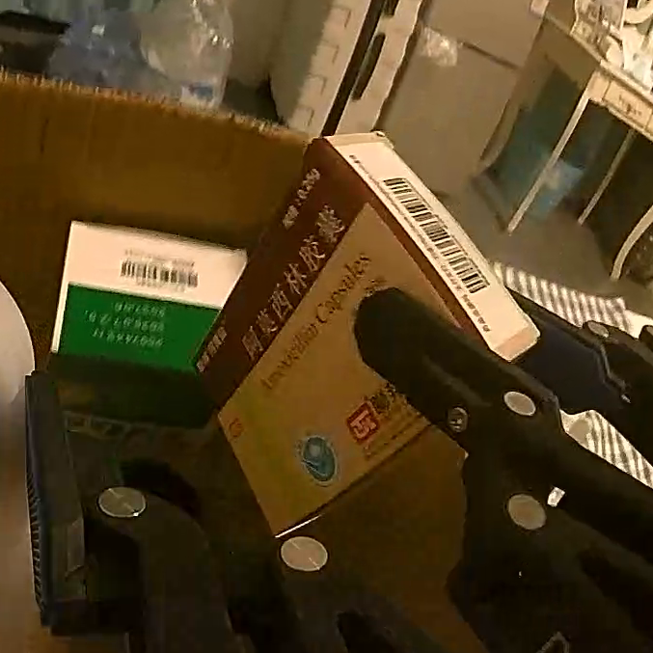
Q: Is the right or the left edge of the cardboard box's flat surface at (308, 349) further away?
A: the left edge
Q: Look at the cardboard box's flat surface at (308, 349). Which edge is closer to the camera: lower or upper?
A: the upper edge
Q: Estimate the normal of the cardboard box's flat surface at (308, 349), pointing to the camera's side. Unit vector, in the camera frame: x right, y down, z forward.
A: x=-0.66, y=0.23, z=-0.72
